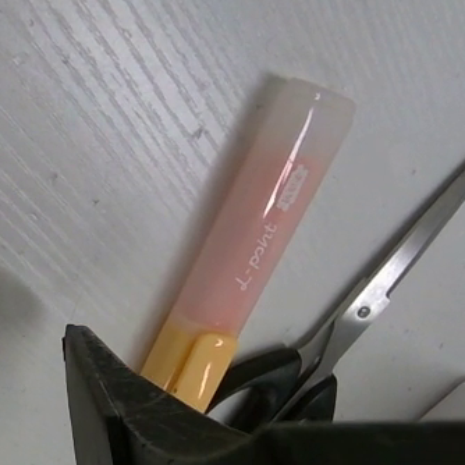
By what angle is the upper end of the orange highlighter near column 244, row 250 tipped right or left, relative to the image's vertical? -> 27° right
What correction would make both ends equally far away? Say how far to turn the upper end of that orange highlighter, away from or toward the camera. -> turn it 5° away from the camera
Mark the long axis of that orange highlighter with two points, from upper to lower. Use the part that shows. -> column 325, row 88 and column 171, row 395
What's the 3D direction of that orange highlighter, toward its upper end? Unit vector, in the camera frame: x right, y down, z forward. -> [0.41, -0.91, -0.06]
